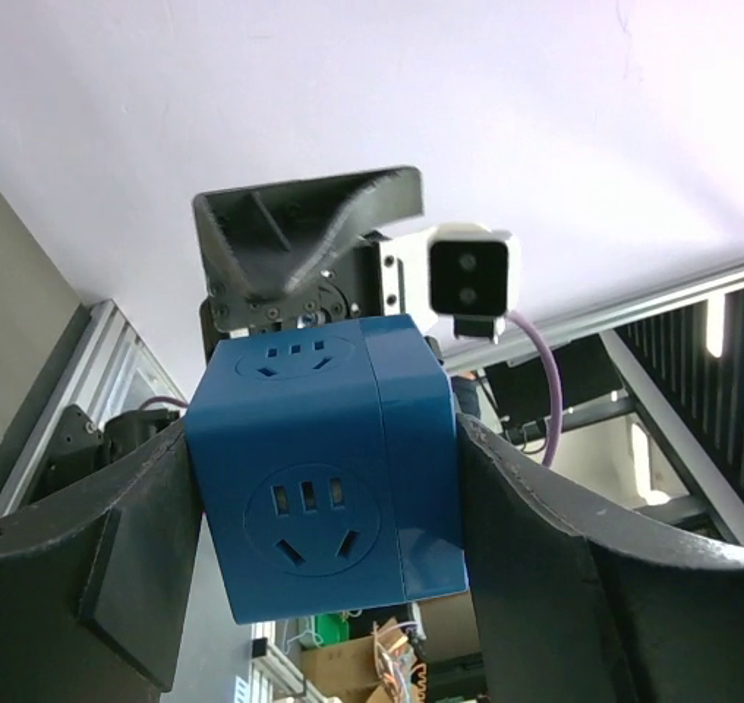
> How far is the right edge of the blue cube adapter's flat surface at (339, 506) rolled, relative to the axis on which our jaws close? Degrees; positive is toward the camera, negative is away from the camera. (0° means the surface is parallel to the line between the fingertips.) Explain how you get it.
Normal (right, down, forward): (0.06, 0.30, -0.95)
Line between the fingertips: (1.00, 0.00, 0.06)
Result: 0
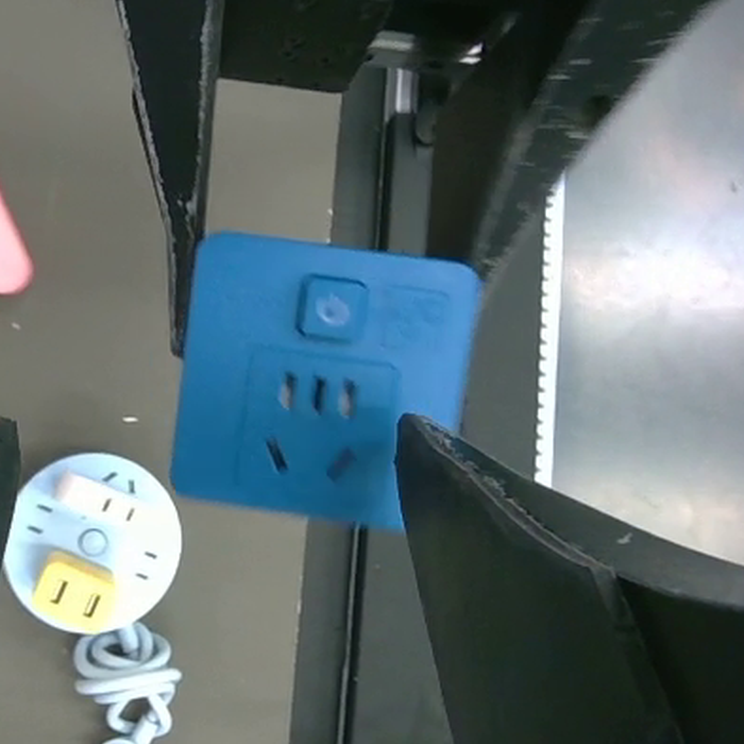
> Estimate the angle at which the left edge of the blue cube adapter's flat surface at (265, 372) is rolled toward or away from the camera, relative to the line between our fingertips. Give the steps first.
Normal (right, down, forward): (0.16, 0.11, -0.98)
Line between the fingertips: (0.98, -0.01, 0.21)
Result: Away from the camera by 3 degrees.
